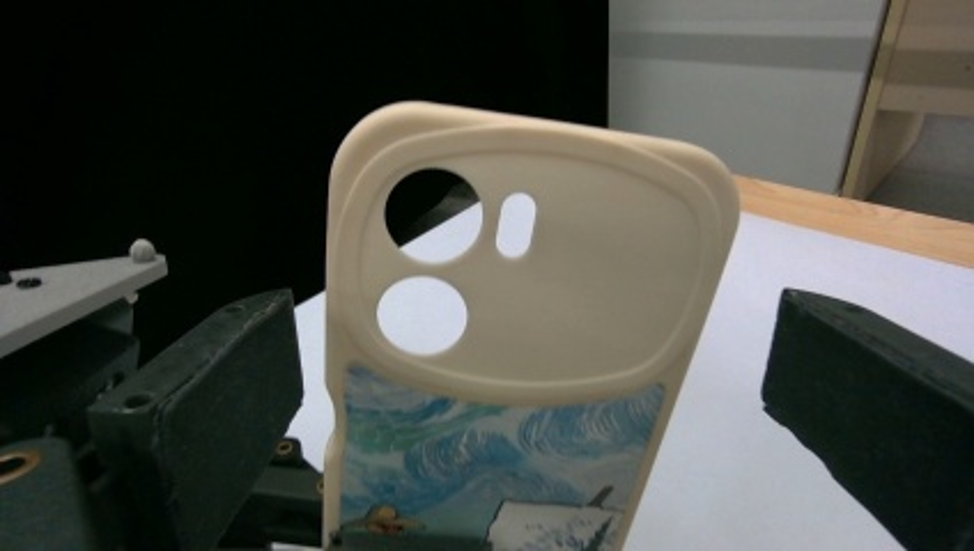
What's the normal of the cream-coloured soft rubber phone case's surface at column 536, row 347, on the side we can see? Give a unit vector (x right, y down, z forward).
(0.06, 0.38, -0.92)
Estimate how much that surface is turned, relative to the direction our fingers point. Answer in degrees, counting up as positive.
-4
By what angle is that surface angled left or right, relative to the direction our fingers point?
Right by 3°
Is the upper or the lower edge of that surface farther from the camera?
Lower
